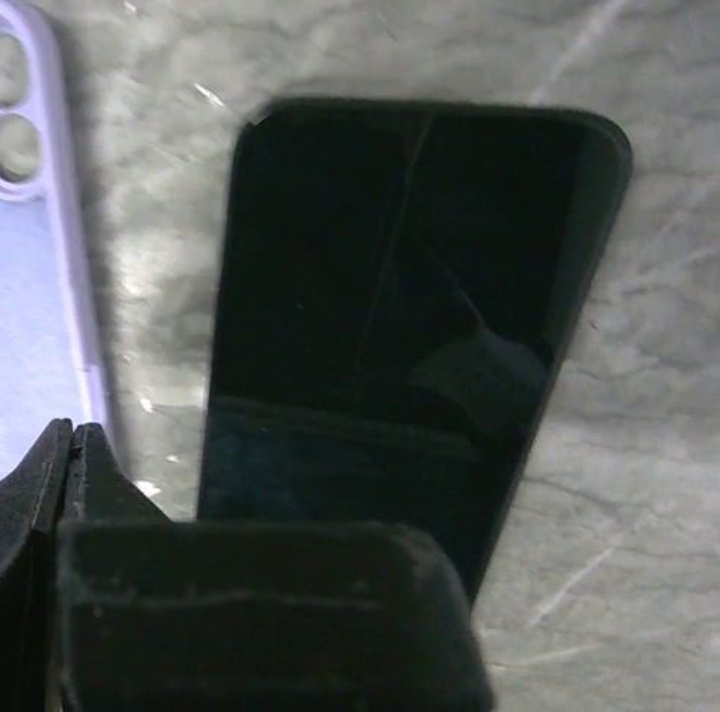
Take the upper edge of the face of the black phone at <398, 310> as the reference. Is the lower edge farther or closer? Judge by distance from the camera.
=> Farther.
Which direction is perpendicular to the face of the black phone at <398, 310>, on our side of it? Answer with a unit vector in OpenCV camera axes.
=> (-0.02, 0.43, -0.90)
